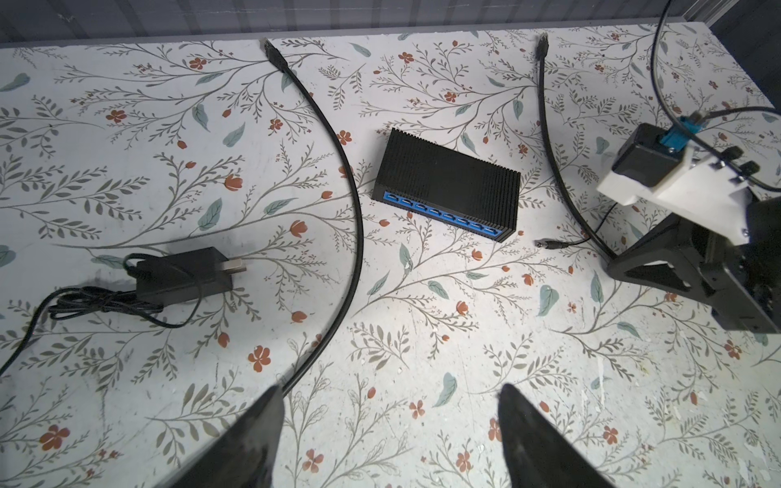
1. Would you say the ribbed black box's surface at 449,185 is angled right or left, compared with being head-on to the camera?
Right.
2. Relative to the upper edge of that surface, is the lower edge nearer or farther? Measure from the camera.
Nearer.
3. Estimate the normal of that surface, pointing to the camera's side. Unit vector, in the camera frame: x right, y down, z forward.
x=0.16, y=-0.35, z=-0.92
